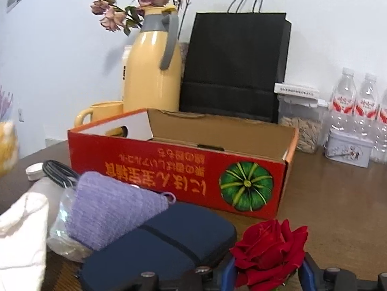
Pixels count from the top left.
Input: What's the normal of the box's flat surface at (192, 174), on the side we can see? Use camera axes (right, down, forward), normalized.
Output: x=-0.41, y=0.28, z=-0.87
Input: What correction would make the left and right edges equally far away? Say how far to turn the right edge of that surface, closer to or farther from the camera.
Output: Turn it 26° farther from the camera.
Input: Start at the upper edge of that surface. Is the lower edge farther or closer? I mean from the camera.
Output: Farther.
